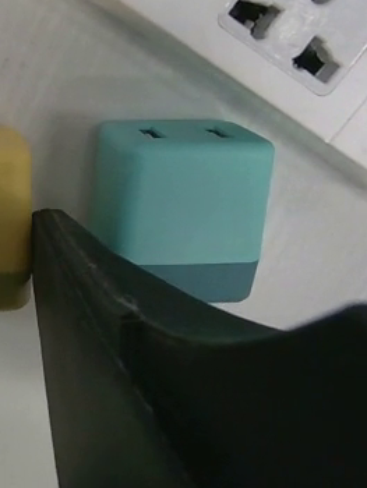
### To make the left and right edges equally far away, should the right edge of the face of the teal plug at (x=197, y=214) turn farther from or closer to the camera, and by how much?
Turn it 27° closer to the camera

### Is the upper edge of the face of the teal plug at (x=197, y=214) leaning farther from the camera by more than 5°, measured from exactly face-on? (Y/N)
N

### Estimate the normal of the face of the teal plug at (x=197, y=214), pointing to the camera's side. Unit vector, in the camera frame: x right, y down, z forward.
(0.40, 0.42, -0.81)

